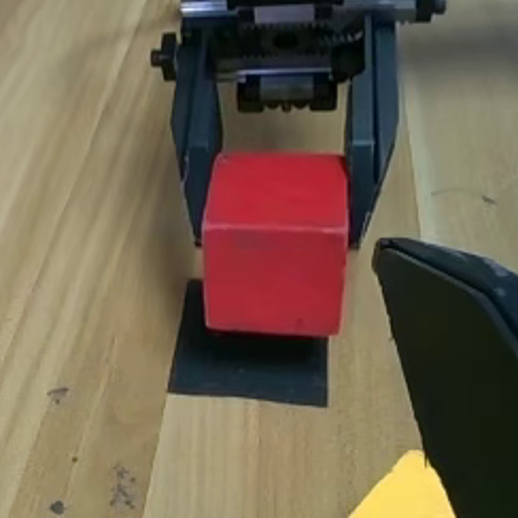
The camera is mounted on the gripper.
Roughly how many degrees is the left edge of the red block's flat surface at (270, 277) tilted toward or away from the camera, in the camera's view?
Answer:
2 degrees away
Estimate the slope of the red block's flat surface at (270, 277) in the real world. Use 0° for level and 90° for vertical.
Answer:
84 degrees
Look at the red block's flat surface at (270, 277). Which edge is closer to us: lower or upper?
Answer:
upper
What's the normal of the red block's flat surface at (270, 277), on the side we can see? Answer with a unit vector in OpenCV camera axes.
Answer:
x=-0.04, y=0.57, z=-0.82
